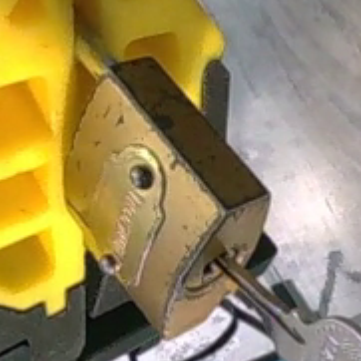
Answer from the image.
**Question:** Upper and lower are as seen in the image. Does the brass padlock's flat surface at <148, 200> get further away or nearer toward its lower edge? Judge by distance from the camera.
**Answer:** further away

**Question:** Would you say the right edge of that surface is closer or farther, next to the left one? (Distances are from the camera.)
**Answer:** closer

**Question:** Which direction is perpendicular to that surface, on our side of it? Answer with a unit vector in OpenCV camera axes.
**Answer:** [-0.74, 0.25, -0.63]

